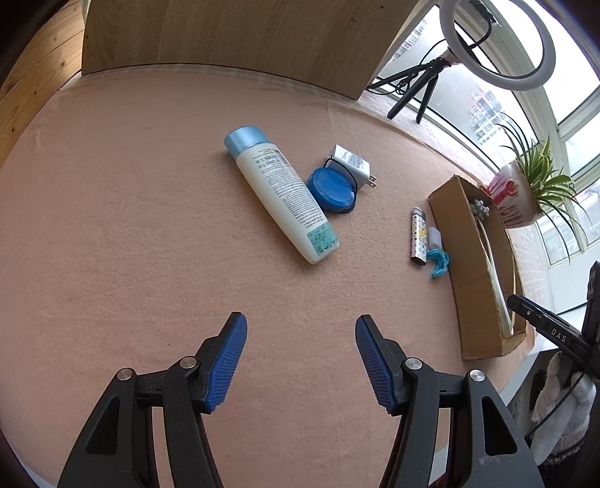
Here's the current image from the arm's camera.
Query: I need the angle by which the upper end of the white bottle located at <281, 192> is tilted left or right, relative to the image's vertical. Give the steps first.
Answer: Ends: upper <235, 128>; lower <325, 256>
Result: 35 degrees left
